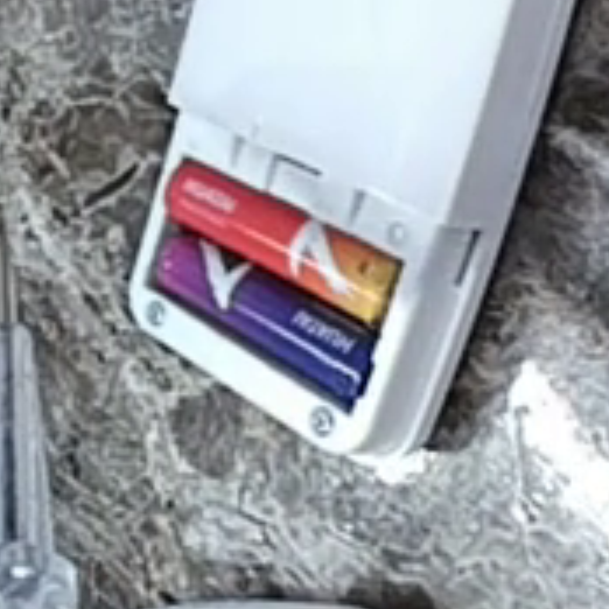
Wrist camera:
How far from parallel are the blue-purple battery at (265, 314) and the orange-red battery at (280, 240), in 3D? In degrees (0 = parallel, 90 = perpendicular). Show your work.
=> Ends: right (371, 378); left (159, 250)
Axis, left to right (right, down, forward): x=0.71, y=0.41, z=-0.57
Other ends: right (390, 299); left (170, 182)
Other axis, left to right: x=0.71, y=0.40, z=-0.58
Result: 1°
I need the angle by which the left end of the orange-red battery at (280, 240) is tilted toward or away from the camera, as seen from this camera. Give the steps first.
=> Ends: left (170, 182); right (390, 299)
Axis, right to left (right, down, forward): x=-0.71, y=-0.40, z=0.58
Result: away by 38°
